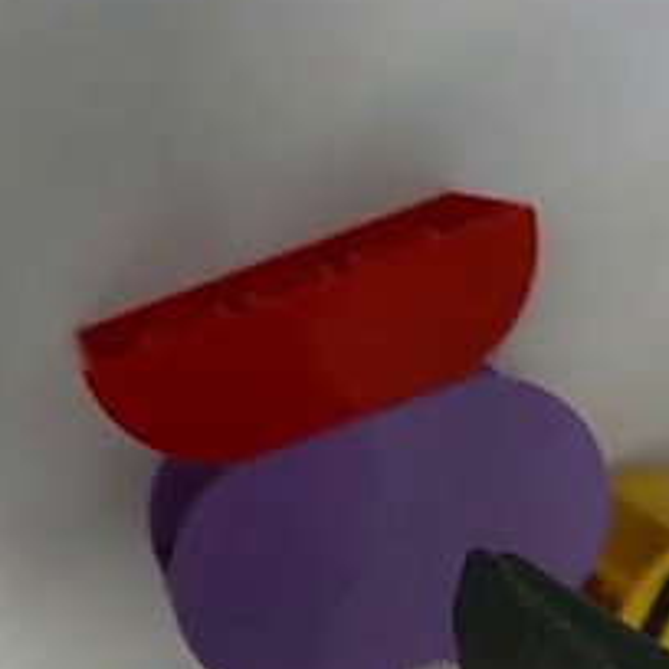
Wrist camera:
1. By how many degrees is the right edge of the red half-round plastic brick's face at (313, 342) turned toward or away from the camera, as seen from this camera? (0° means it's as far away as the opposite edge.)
away from the camera by 12°
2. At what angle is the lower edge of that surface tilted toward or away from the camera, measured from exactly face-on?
away from the camera by 7°
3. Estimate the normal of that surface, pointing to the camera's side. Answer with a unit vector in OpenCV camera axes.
(0.22, 0.12, -0.97)
